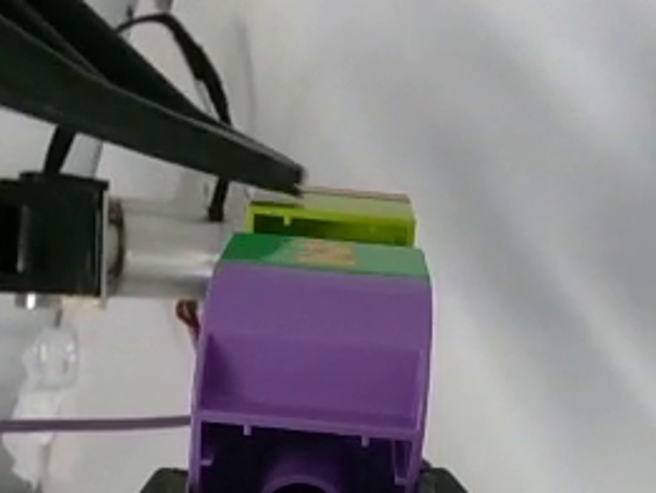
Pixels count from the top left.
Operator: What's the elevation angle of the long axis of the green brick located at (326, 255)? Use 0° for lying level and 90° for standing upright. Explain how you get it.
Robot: Ends: right (429, 265); left (223, 245)
Axis, left to right (right, down, forward): [0.98, 0.10, -0.18]
Up: [-0.88, -0.06, -0.47]
Result: 52 degrees
